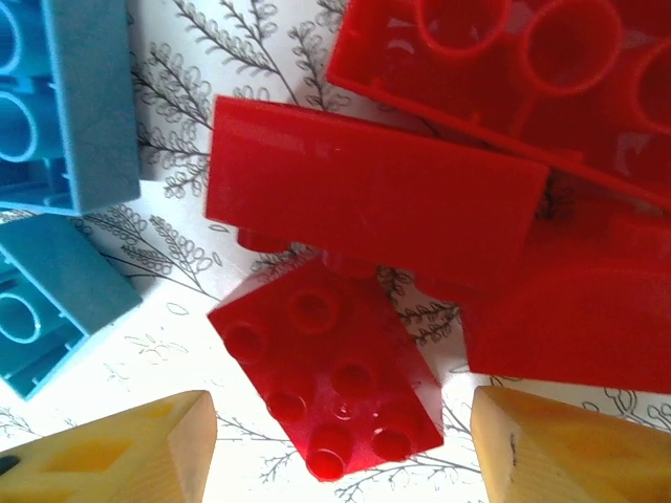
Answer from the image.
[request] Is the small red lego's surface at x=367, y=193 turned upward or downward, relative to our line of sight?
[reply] Down
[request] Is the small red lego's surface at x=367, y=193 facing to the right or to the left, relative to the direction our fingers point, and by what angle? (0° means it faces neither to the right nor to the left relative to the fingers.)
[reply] Left by 11 degrees
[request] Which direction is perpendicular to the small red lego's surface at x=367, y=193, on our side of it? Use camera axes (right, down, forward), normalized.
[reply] [-0.19, 0.30, -0.93]
